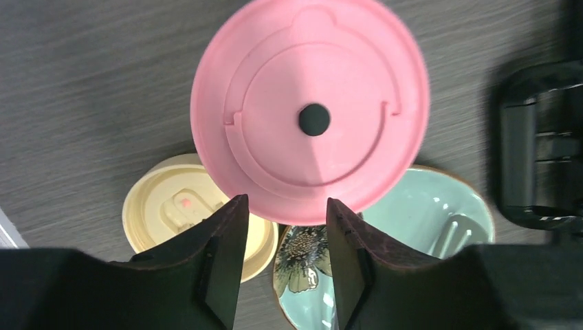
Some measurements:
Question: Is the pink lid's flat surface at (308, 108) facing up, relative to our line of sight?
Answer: no

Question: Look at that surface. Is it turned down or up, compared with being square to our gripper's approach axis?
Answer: up

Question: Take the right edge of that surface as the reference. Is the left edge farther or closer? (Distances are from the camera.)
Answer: closer

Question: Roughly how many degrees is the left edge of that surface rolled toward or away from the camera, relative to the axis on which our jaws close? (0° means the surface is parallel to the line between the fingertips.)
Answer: 5 degrees toward the camera

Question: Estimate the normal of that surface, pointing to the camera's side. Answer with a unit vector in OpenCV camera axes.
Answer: (0.09, 0.36, -0.93)

